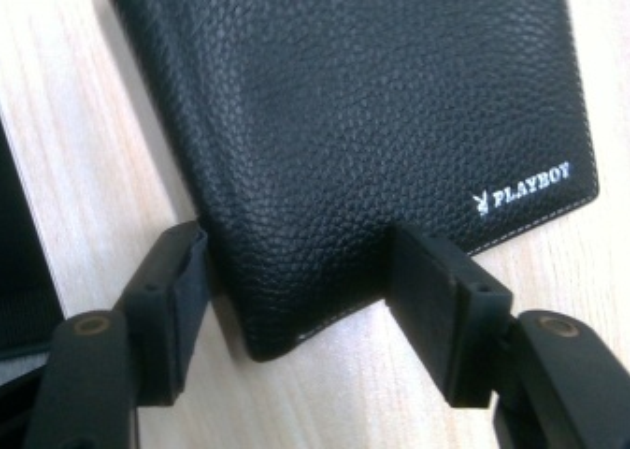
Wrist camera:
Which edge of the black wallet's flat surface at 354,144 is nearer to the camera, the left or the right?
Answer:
Left
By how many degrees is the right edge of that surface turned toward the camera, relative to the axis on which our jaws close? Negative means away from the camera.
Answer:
-12
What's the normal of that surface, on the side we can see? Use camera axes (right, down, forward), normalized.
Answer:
x=0.34, y=0.05, z=-0.94
